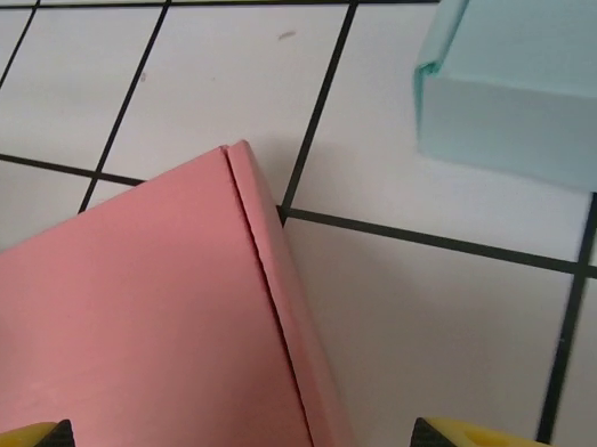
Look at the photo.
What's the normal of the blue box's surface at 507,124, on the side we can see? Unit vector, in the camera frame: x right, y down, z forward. [-0.42, 0.85, -0.32]
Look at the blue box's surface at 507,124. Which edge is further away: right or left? left
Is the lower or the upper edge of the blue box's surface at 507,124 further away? lower
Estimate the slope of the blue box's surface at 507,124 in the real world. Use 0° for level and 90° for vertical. 86°
